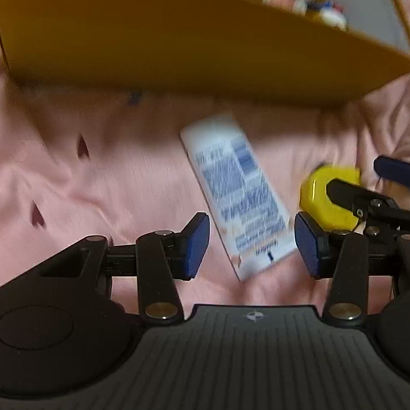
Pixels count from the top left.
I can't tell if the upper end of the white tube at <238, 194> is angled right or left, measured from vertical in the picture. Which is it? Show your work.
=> Ends: upper <209, 117>; lower <269, 269>
Result: Left.
